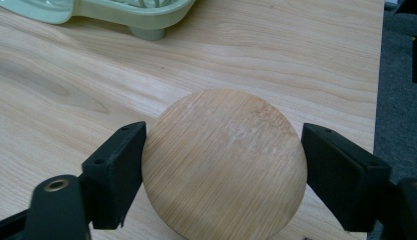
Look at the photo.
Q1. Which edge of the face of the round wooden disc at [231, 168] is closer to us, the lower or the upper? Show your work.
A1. Normal (right, down, forward): x=0.04, y=-0.36, z=-0.93
Result: lower

